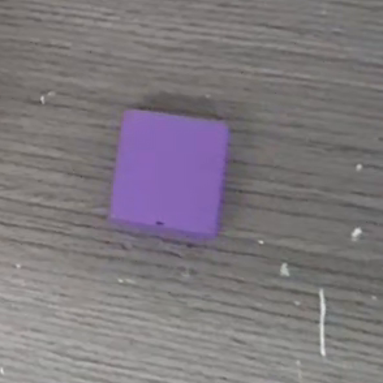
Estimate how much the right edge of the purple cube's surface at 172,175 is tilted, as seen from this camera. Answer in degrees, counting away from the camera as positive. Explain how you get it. Normal (right, down, forward): [0.07, -0.17, -0.98]
Result: 3
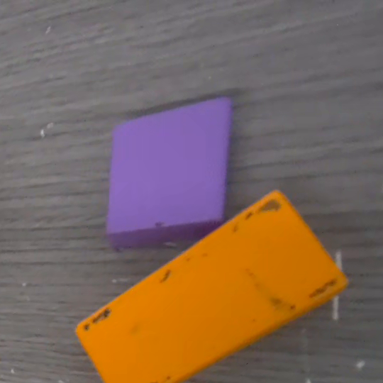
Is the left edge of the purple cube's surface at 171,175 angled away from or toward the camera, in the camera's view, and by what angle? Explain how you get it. Normal (right, down, forward): [-0.06, -0.36, -0.93]
Result: 6 deg away
